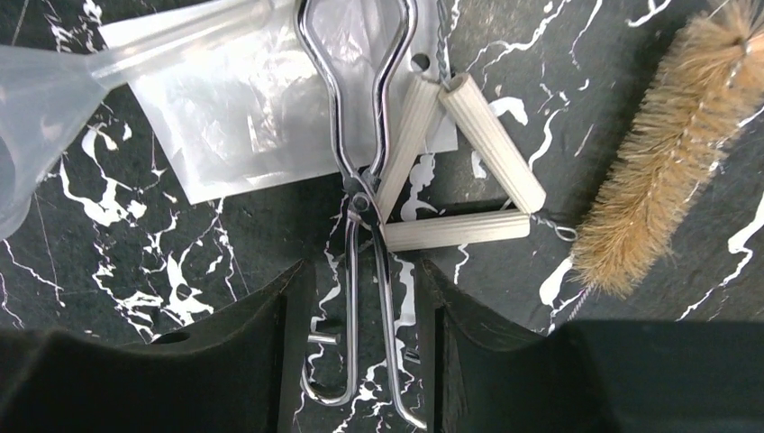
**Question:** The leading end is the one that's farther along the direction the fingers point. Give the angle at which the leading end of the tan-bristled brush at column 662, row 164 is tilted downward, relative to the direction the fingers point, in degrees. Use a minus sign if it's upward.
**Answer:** -72

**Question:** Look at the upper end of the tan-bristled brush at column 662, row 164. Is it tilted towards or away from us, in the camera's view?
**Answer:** Towards.

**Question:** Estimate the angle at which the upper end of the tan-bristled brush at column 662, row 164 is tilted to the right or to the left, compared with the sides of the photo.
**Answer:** Right by 28°.

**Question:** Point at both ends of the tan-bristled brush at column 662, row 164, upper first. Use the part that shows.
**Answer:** column 750, row 0 and column 596, row 290

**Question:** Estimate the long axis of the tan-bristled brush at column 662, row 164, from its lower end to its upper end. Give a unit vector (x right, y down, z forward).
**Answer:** x=0.10, y=-0.85, z=-0.52

